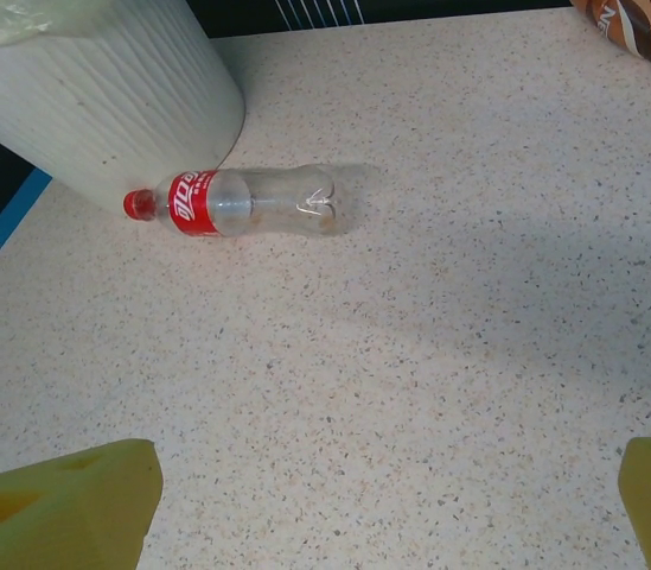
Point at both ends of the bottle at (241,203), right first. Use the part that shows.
(346,200) and (124,206)
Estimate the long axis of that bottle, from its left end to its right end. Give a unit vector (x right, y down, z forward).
[0.90, 0.04, -0.44]
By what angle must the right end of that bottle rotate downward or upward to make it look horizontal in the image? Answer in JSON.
{"turn": "down", "degrees": 2}
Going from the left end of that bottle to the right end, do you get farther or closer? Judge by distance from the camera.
closer
